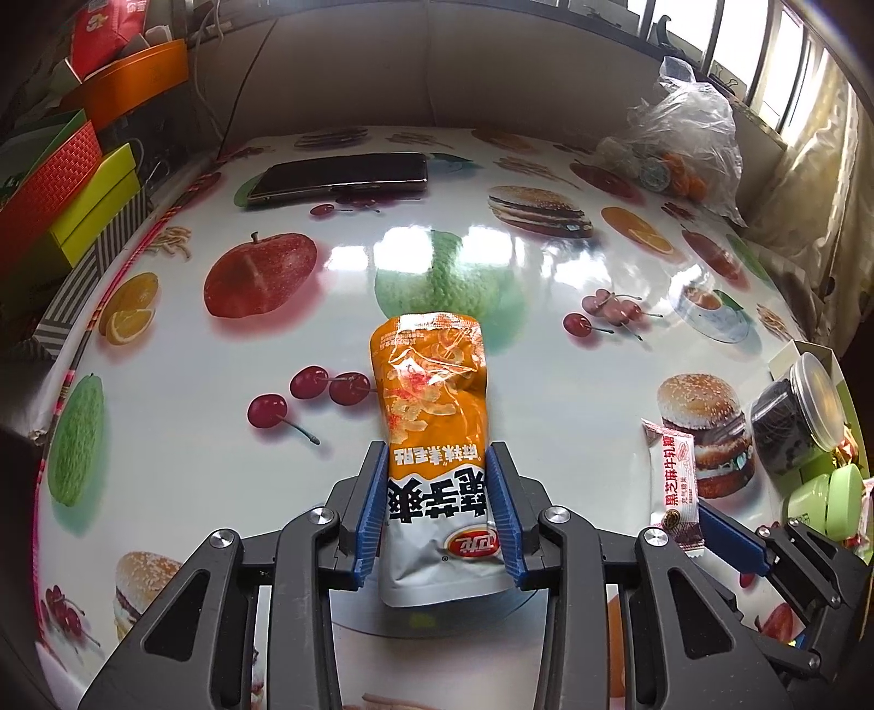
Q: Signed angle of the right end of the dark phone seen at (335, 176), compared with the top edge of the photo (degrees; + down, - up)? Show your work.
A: Ends: right (427, 171); left (244, 191)
Result: -6
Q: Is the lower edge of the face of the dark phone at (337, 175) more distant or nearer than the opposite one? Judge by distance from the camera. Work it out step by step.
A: Normal (right, down, forward): [0.05, -0.55, -0.83]
Result: nearer
